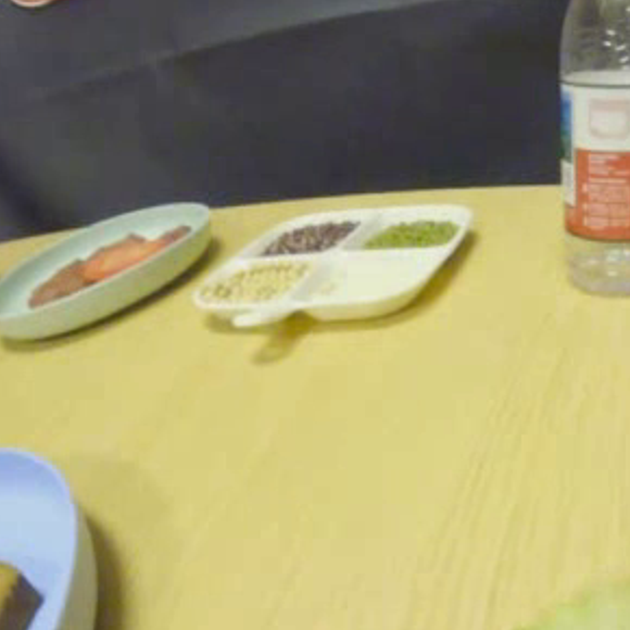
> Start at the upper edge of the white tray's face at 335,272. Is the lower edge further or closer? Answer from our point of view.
Closer.
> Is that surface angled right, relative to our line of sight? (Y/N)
N
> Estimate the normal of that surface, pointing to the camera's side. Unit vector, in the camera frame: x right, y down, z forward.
[-0.24, -0.88, -0.42]
